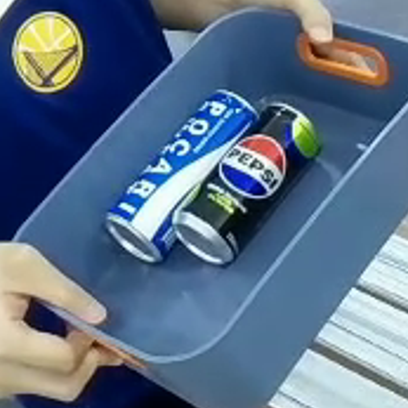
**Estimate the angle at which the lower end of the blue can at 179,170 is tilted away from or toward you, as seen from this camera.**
Toward by 18°

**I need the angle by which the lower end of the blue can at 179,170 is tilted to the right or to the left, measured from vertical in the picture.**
Left by 37°

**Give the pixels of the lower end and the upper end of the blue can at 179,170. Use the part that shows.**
122,247 and 238,95

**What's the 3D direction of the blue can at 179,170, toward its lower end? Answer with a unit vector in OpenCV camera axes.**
x=-0.56, y=0.77, z=-0.30

